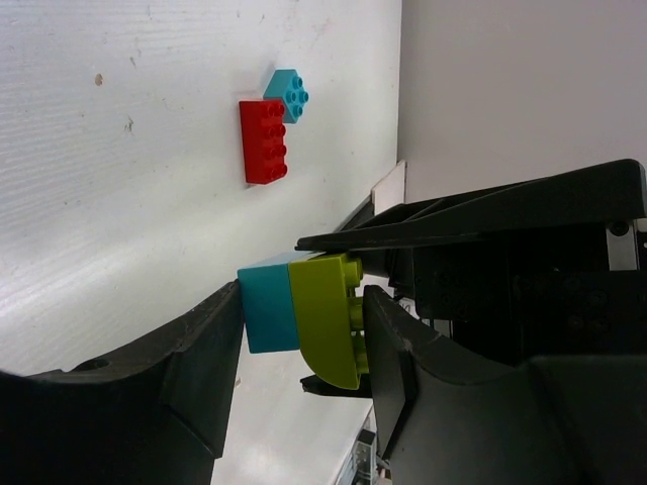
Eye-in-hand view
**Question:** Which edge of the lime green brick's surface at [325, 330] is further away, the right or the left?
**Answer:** the left edge

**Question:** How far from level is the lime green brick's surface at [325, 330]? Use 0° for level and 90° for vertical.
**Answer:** 74°

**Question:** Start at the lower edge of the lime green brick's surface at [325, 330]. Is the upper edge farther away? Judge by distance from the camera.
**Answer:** no

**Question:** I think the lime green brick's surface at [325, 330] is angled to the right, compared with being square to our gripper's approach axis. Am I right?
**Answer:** no

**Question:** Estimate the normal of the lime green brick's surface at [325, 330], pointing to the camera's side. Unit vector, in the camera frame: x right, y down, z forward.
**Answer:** [-0.15, 0.10, -0.98]

